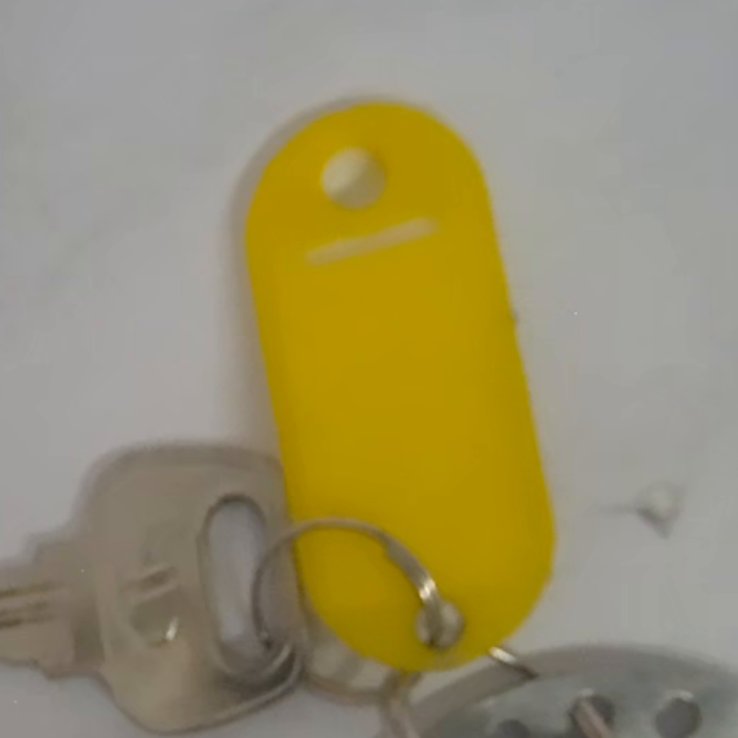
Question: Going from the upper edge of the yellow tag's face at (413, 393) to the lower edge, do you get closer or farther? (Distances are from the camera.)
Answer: Closer

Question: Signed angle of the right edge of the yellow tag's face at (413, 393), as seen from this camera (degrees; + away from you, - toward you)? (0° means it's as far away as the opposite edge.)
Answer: 7

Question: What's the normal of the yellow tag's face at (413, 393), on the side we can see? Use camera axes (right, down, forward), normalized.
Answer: x=0.08, y=-0.32, z=-0.94

